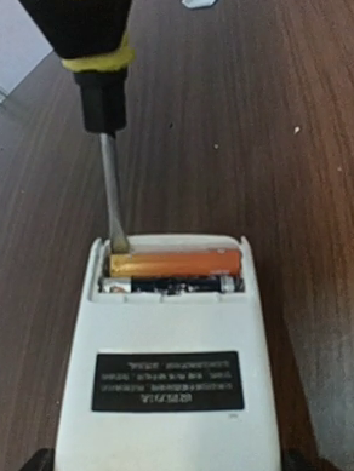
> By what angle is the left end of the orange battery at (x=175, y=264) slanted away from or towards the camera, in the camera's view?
1 degree away
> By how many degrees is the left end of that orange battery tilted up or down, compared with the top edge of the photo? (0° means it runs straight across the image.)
3 degrees down
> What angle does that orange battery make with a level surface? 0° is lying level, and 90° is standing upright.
38 degrees
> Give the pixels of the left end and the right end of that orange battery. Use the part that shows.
(x=109, y=267) and (x=240, y=261)
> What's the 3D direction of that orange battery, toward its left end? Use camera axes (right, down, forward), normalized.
x=-1.00, y=0.05, z=0.00
